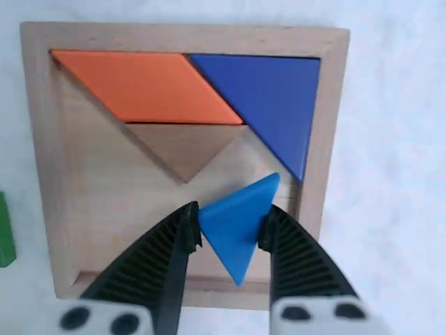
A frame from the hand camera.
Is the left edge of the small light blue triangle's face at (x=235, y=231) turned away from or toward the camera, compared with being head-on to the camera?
Toward.
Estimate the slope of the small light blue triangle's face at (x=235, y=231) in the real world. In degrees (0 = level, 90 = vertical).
11 deg.
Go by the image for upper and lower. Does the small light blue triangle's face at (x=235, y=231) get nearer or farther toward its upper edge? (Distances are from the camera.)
Nearer.
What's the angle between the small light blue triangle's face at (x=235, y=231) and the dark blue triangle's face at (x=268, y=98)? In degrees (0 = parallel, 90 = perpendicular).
11 deg.
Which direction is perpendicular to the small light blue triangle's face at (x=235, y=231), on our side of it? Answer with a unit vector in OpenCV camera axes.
x=0.14, y=0.38, z=-0.91
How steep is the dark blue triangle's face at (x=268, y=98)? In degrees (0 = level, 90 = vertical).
0 deg.
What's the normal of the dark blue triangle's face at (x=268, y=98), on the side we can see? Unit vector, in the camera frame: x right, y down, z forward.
x=-0.03, y=0.31, z=-0.95
